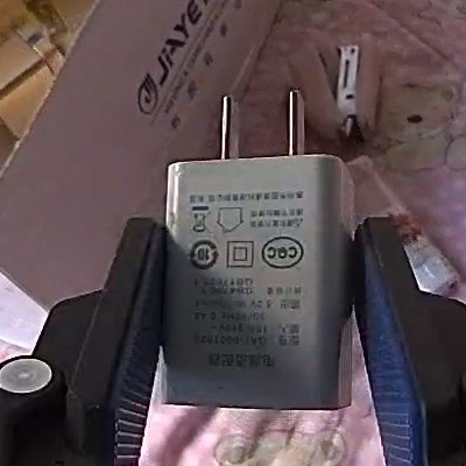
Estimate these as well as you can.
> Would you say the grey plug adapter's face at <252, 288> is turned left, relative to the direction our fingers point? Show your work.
Normal (right, down, forward): (-0.29, -0.16, -0.94)
Fingers: (0.02, -0.49, 0.87)
Result: Yep
